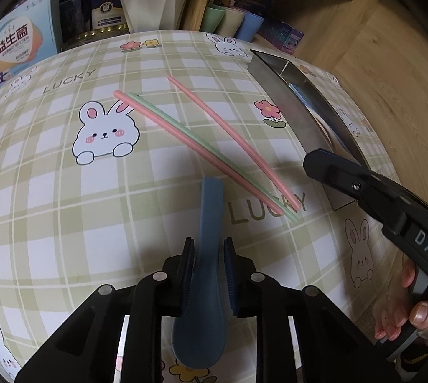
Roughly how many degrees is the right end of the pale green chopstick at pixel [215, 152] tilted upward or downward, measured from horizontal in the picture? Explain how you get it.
Ends: right [297, 220]; left [127, 92]
Result: 37° down.
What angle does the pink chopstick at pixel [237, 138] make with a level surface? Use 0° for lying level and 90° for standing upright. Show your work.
Ends: lower [299, 209]; upper [167, 75]
Axis, upper to lower (right, down, forward): x=0.64, y=0.75, z=-0.15
Up: x=0.26, y=-0.39, z=-0.88
Result: 0°.
